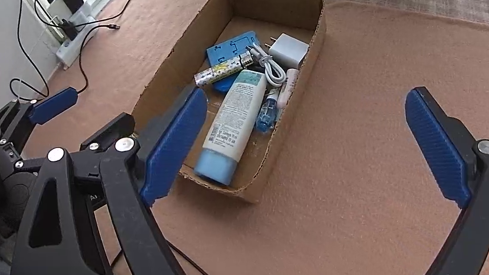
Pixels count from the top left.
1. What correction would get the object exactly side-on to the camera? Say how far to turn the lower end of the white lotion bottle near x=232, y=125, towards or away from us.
Turn it 16° away from us.
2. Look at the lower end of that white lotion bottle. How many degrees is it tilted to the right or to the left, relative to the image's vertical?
23° left.
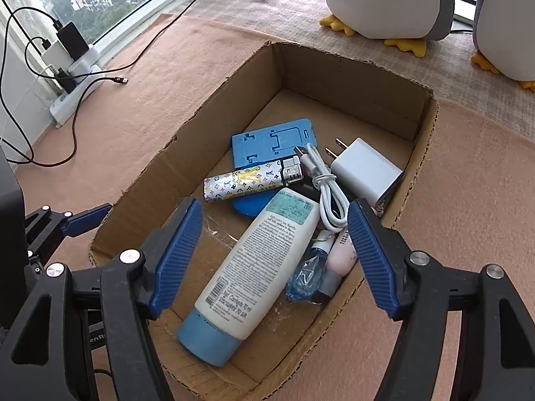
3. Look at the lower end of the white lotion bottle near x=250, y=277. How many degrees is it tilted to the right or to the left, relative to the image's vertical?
32° left.
